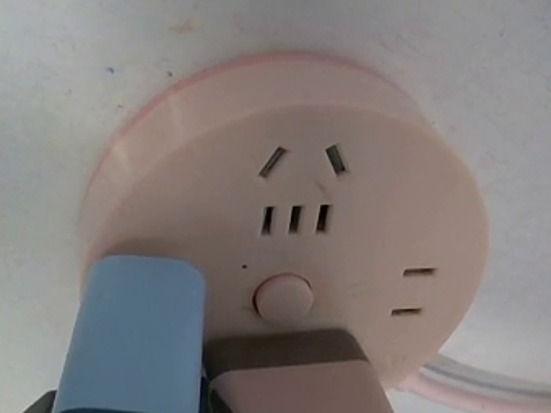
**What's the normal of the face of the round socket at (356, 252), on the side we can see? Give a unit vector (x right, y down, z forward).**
x=0.24, y=0.48, z=-0.84

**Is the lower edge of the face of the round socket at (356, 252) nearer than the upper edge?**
no

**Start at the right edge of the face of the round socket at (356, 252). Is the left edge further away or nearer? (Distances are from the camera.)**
nearer

